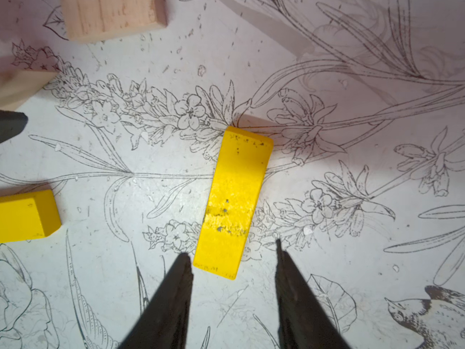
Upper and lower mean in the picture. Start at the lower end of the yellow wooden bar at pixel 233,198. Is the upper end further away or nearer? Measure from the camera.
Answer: nearer
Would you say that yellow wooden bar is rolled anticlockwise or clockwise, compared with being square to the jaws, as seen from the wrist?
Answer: clockwise
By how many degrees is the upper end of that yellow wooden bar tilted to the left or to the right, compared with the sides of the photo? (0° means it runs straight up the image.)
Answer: 15 deg right
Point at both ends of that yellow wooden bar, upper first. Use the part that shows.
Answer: 251,132 and 212,273
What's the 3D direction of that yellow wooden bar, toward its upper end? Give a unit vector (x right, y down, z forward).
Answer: x=0.26, y=-0.89, z=-0.36
